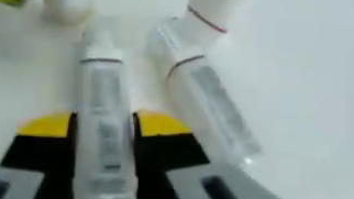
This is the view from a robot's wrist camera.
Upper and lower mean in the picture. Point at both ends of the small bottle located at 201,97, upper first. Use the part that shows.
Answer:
155,26 and 244,167
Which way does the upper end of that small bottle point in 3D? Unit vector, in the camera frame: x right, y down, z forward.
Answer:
[-0.48, -0.82, 0.32]
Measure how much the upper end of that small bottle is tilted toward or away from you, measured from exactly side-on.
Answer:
18 degrees away from me
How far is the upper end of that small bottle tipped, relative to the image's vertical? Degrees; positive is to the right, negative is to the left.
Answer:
-32
